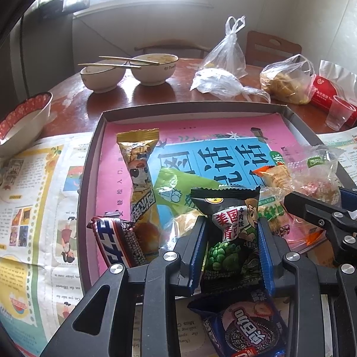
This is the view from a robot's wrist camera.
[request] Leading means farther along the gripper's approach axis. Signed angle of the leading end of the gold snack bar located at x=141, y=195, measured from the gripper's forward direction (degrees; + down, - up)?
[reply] -62
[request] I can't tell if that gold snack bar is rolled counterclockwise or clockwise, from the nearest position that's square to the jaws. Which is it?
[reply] counterclockwise
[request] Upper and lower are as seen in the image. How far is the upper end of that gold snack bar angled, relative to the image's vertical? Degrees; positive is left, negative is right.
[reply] 8
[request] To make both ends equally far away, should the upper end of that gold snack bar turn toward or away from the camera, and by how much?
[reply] turn it toward the camera by 13°
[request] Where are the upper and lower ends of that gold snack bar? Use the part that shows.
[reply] x=136, y=129 and x=155, y=260
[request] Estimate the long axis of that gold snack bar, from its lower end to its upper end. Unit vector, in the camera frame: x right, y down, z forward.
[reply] (-0.16, -0.95, 0.25)
